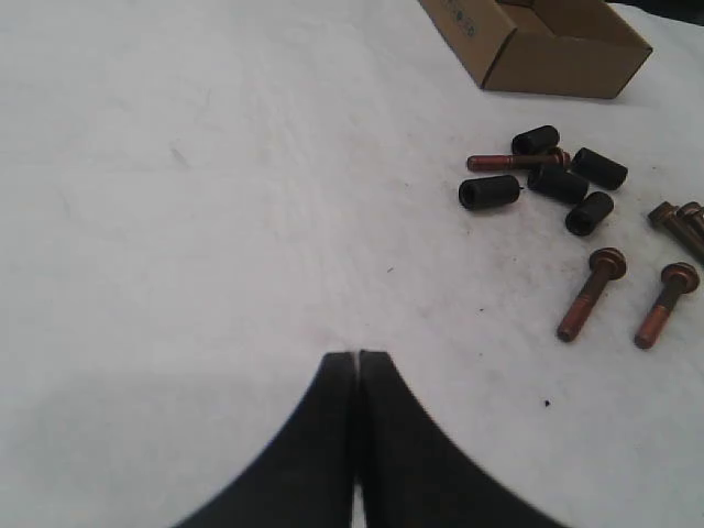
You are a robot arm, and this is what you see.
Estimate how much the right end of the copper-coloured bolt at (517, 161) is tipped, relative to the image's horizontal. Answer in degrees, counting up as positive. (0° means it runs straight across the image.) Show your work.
Ends: right (570, 156); left (466, 166)
Result: 5

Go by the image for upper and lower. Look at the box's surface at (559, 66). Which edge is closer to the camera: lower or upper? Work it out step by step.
Normal (right, down, forward): (0.29, 0.79, -0.53)
Result: upper

